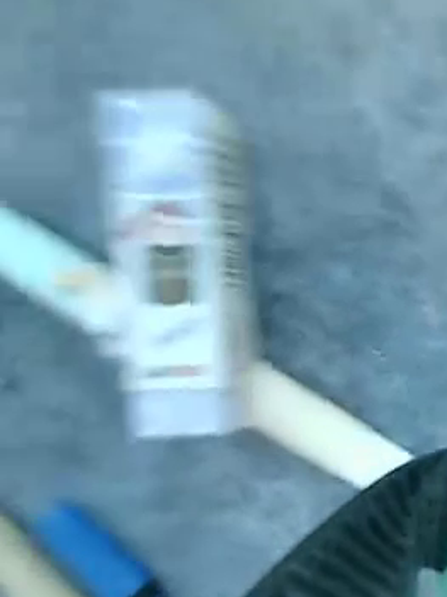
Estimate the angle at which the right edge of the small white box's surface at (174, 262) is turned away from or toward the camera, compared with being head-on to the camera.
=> 27° toward
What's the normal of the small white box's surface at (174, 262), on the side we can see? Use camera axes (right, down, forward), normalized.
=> x=-0.40, y=0.03, z=-0.92
